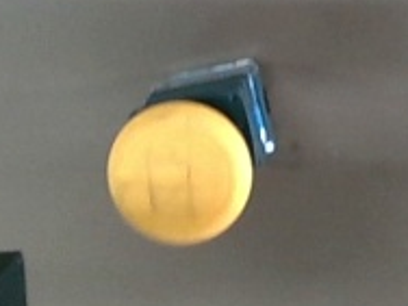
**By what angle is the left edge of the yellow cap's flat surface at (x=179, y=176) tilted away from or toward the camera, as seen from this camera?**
away from the camera by 9°

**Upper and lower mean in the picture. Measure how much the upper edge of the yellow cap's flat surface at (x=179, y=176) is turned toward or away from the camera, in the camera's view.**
toward the camera by 16°

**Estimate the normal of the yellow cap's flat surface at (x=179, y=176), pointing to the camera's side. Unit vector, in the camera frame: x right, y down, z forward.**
[-0.12, 0.24, -0.96]

